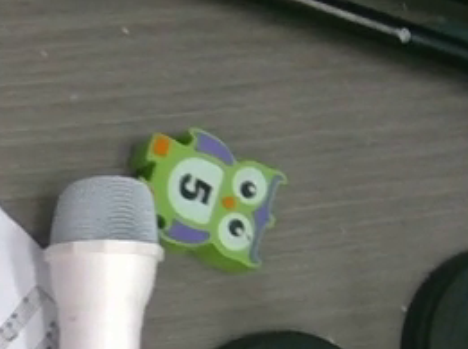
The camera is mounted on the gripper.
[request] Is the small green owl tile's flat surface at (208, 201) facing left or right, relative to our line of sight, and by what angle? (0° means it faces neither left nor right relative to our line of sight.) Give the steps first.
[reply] Normal (right, down, forward): [0.53, -0.26, -0.81]
Result: 31° right.
